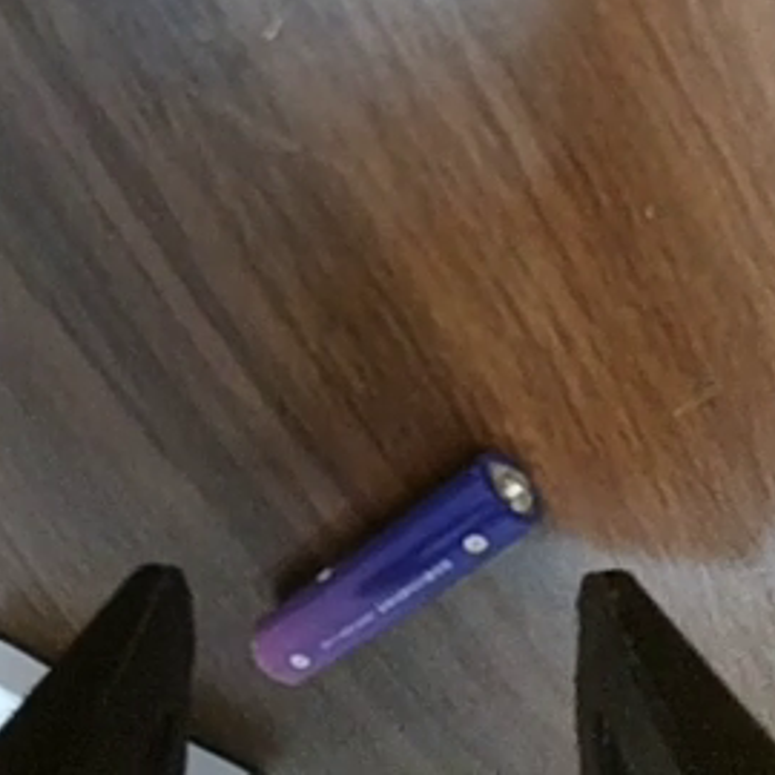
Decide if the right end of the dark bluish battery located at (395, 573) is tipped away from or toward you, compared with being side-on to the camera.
Toward me.

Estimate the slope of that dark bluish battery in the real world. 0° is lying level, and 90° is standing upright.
4°.

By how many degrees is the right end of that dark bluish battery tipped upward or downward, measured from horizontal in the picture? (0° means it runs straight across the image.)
34° upward.

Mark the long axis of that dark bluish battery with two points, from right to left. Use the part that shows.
(528, 478) and (257, 663)

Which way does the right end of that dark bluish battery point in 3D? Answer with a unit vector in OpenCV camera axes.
x=0.71, y=-0.59, z=-0.40

